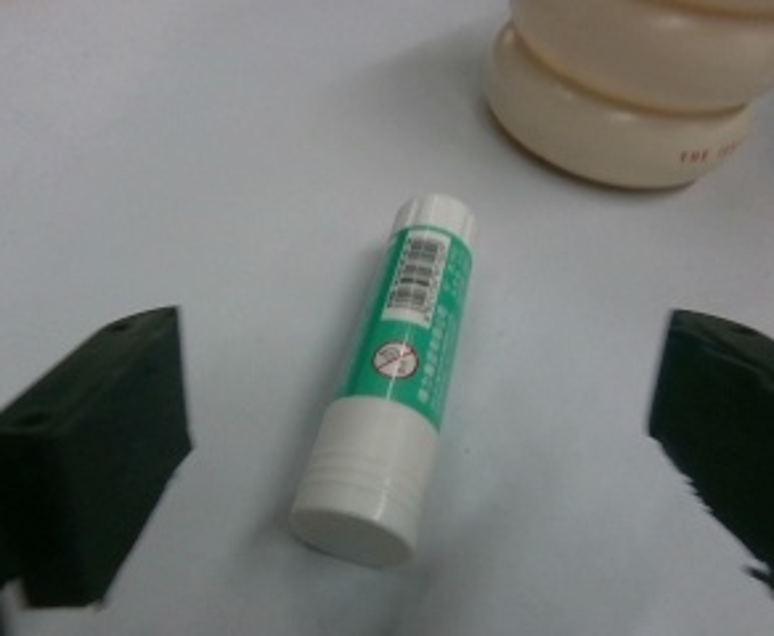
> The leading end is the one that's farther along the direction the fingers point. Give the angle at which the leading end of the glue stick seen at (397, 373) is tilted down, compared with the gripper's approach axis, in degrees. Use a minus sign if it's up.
-33
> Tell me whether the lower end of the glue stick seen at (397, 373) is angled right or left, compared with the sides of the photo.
left
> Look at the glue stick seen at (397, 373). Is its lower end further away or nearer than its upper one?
nearer
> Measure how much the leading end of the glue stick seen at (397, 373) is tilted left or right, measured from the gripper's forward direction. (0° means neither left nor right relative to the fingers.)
right by 17 deg
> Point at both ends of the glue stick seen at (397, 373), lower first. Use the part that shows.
(346, 559) and (445, 196)
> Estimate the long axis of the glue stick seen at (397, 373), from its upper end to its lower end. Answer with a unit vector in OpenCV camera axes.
x=-0.23, y=0.75, z=-0.62
